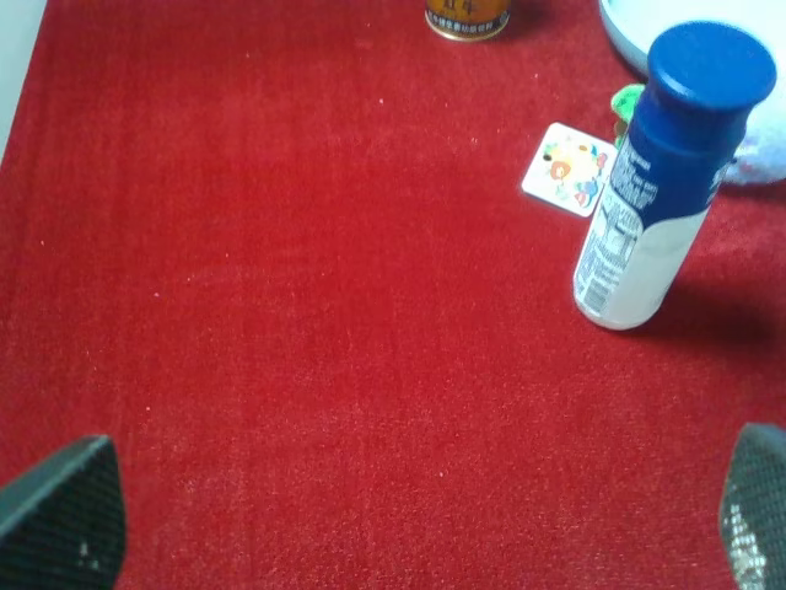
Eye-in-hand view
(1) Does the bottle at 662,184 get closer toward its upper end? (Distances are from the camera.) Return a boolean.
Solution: True
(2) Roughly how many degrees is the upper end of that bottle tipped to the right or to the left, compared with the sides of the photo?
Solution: To the right by 22 degrees.
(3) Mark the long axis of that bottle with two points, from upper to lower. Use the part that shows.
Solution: 727,25 and 603,326
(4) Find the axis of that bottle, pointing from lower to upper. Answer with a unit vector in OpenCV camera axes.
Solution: x=-0.02, y=-0.56, z=-0.83
